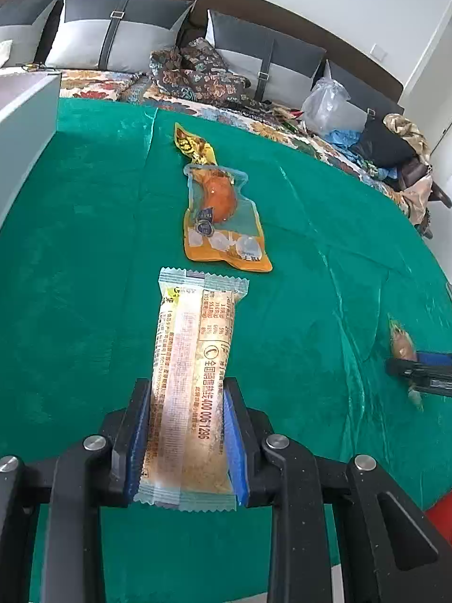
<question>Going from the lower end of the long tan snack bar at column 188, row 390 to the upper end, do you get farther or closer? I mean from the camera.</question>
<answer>farther</answer>
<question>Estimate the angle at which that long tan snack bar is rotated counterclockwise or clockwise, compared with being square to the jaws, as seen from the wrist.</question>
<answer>4 deg CW</answer>
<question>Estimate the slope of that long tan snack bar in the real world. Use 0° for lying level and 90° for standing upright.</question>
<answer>12 deg</answer>
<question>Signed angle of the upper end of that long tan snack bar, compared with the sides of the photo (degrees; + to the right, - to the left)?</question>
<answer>4</answer>
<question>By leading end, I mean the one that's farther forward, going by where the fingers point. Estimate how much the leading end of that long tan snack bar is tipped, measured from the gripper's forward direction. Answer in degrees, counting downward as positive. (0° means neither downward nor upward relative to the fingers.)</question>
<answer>-52</answer>
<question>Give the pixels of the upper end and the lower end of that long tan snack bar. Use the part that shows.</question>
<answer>column 195, row 269 and column 180, row 510</answer>
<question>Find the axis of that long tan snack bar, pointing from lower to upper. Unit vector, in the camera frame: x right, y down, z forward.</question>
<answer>(0.01, -0.91, 0.42)</answer>
